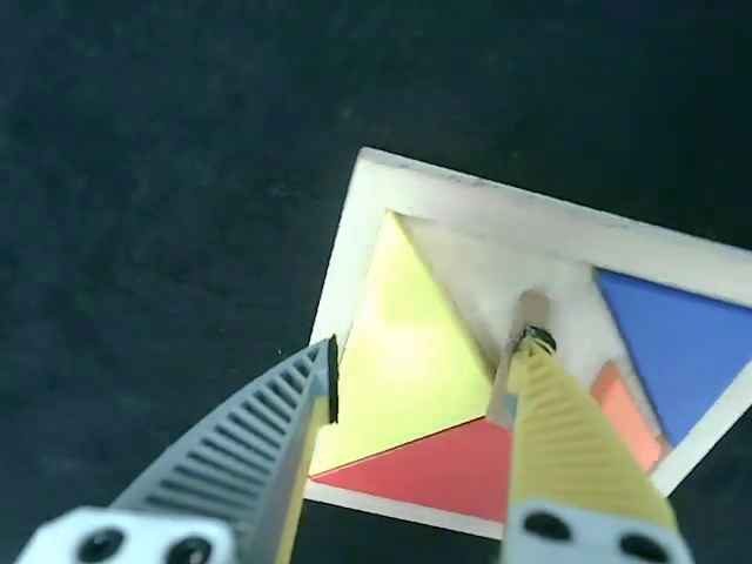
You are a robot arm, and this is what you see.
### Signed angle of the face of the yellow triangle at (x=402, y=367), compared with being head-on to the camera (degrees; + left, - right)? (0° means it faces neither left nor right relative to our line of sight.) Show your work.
Normal (right, down, forward): (-0.09, 0.53, -0.84)
Result: 4

